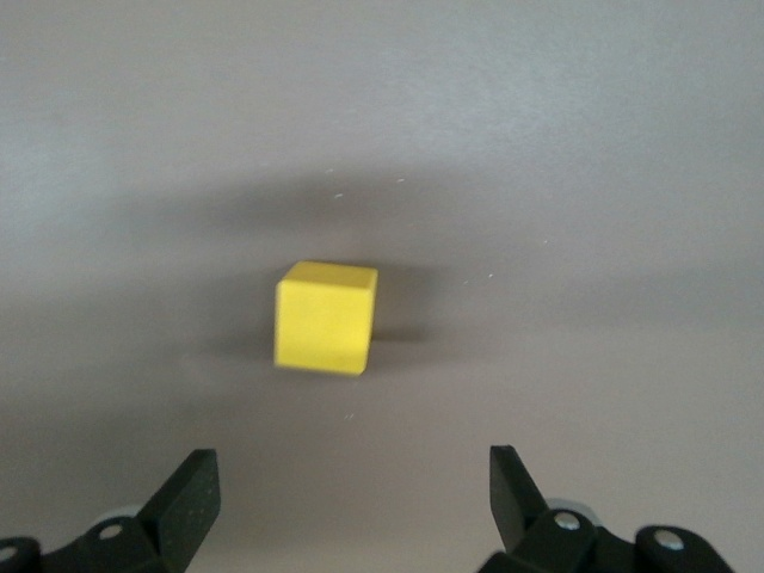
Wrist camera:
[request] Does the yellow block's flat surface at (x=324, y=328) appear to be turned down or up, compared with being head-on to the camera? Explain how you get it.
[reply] Normal (right, down, forward): (-0.05, 0.23, -0.97)
Result: down
